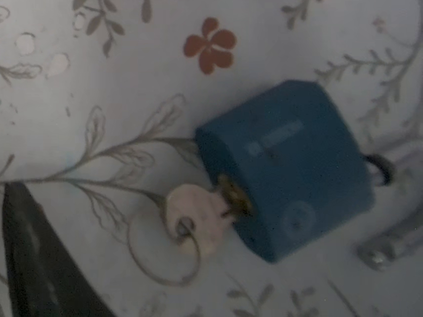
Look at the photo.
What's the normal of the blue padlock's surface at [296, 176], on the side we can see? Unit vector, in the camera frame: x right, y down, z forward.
(0.62, 0.25, -0.74)
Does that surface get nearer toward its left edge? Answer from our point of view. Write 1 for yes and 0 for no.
1
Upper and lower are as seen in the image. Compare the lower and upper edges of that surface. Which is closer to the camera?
upper
